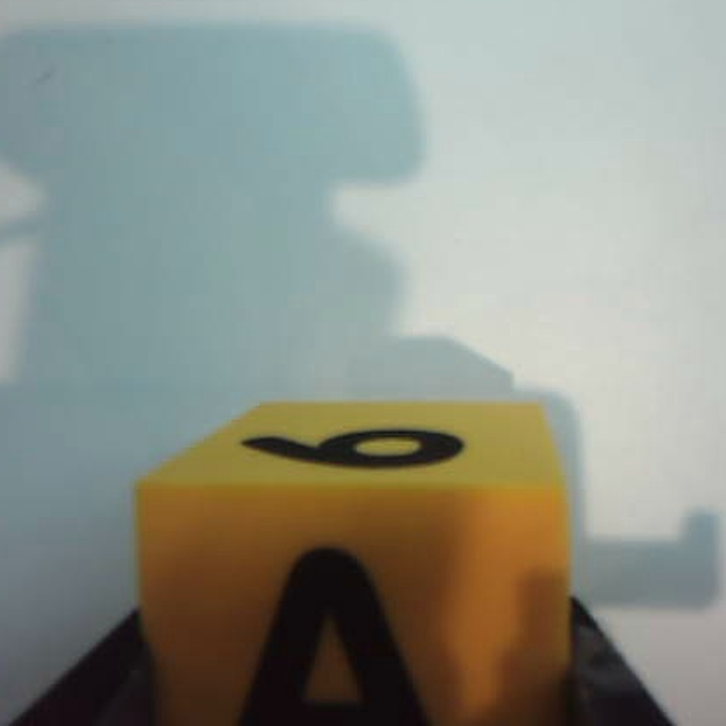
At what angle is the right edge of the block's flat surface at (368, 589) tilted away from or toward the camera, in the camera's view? toward by 4°
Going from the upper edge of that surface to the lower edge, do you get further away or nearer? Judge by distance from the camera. further away
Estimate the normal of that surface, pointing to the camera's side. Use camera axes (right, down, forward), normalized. x=-0.07, y=0.19, z=-0.98
